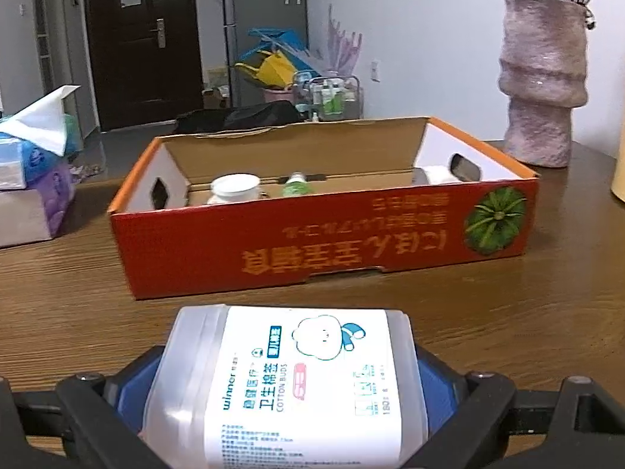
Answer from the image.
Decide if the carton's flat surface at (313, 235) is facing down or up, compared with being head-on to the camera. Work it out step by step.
Normal (right, down, forward): x=0.17, y=0.48, z=-0.86
Result: down
